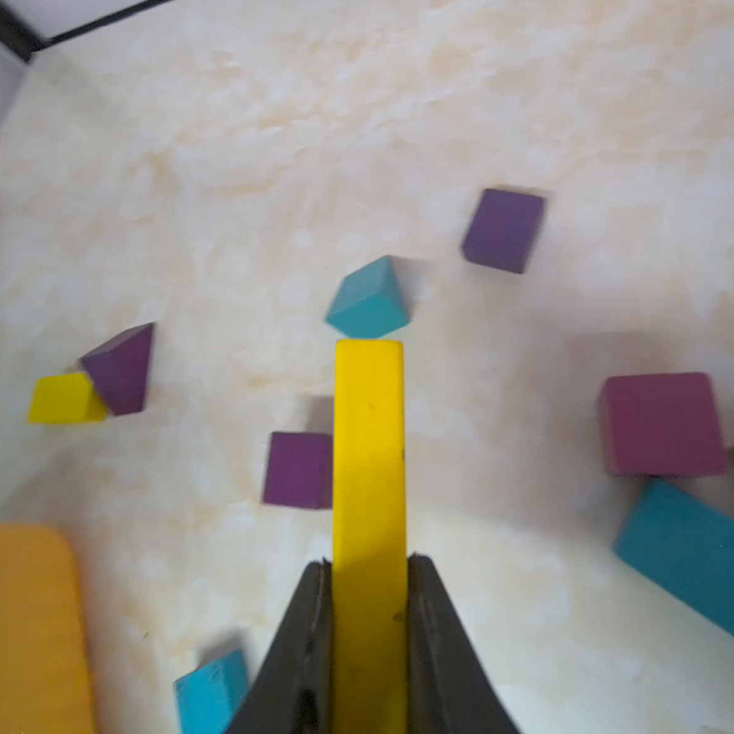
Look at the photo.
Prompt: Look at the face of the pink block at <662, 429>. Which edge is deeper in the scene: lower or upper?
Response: Upper.

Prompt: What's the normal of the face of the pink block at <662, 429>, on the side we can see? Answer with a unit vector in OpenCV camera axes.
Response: x=-0.40, y=-0.26, z=-0.88

